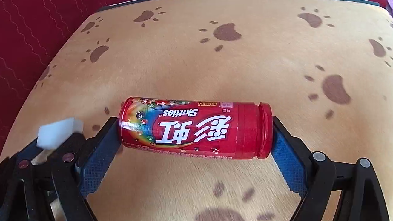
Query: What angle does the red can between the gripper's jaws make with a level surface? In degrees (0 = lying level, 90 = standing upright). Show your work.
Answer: Ends: right (x=272, y=133); left (x=118, y=119)
Axis, left to right (right, down, forward): [0.99, 0.08, -0.12]
Up: [-0.18, -0.49, -0.85]
Result: 7 deg
